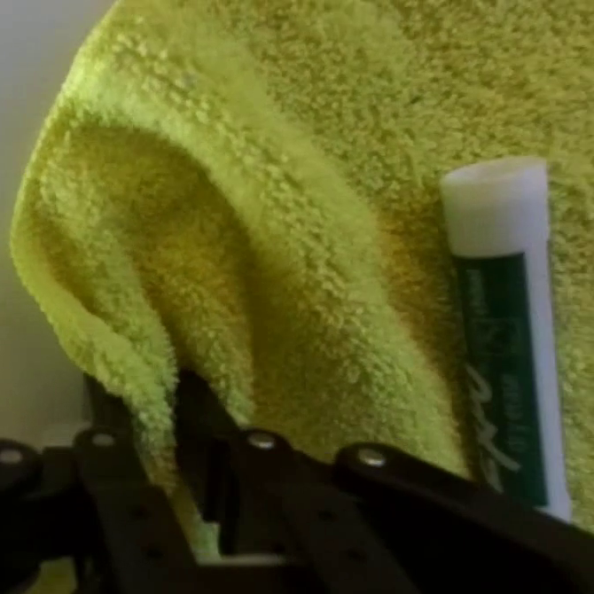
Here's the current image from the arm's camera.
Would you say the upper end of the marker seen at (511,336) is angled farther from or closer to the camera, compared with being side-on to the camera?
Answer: Closer.
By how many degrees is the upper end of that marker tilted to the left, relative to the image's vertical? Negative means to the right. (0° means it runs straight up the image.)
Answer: 4
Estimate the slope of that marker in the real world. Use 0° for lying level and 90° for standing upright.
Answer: 0 degrees.
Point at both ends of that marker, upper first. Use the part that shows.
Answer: (498,159) and (524,517)
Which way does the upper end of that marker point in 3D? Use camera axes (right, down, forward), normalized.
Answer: [-0.15, -0.94, -0.32]
